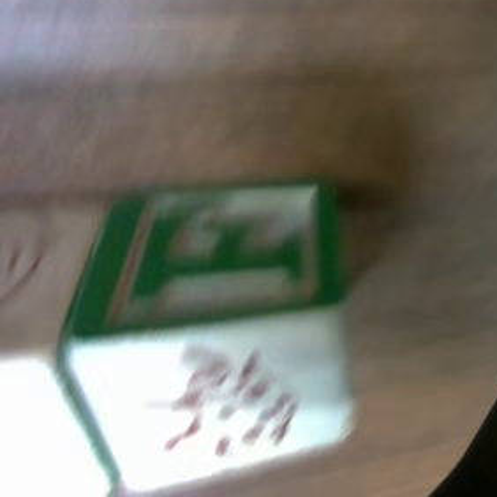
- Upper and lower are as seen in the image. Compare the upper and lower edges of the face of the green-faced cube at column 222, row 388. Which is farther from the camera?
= The lower edge
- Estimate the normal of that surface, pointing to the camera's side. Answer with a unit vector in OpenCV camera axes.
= x=-0.04, y=0.61, z=-0.79
